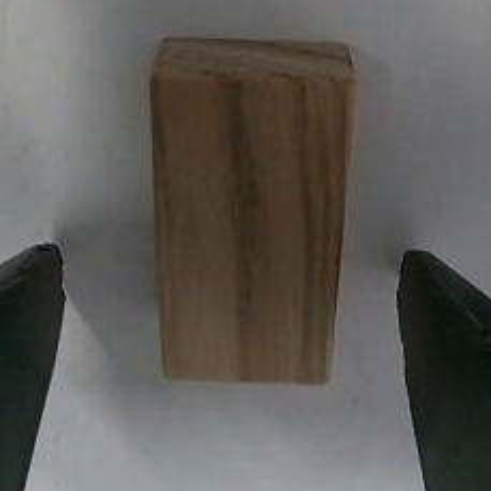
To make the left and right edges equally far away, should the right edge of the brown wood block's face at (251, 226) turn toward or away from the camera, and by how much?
turn it 1° away from the camera
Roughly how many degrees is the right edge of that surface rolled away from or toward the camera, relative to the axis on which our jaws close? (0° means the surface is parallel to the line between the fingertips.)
0°
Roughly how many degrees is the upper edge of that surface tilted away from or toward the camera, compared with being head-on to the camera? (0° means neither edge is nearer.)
32° toward
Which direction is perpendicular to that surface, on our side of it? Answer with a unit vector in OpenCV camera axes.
(-0.03, 0.55, -0.83)
